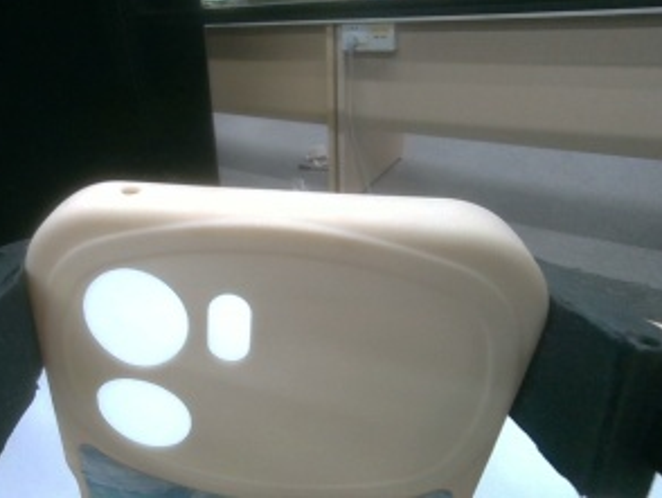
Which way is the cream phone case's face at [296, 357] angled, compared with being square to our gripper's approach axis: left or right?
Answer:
left
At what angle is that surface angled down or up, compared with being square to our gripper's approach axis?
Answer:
3 deg down
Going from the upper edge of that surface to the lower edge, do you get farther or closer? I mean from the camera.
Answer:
farther
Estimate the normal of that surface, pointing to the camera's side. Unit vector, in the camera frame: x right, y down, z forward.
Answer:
x=0.07, y=0.37, z=-0.93
